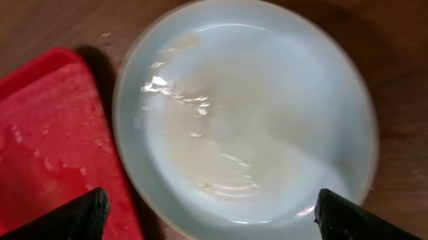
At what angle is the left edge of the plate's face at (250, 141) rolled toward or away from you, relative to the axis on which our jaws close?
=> away by 22 degrees
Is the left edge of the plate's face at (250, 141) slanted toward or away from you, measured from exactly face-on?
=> away
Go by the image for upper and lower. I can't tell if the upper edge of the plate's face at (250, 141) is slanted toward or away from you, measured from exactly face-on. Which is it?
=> toward
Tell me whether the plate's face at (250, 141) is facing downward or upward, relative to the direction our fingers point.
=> up
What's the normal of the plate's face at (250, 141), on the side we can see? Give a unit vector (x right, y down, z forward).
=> x=-0.37, y=0.20, z=-0.91
